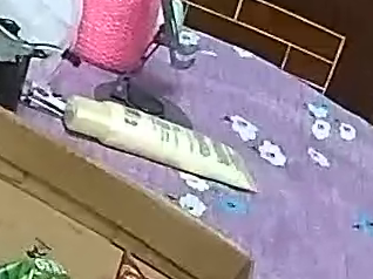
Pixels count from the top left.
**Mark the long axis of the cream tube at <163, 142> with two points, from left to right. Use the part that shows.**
<66, 108> and <257, 180>

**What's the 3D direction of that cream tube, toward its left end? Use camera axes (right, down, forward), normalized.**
(-0.88, -0.31, -0.36)

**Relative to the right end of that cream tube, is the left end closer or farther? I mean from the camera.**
closer

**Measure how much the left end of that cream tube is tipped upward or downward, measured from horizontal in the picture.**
up by 21°

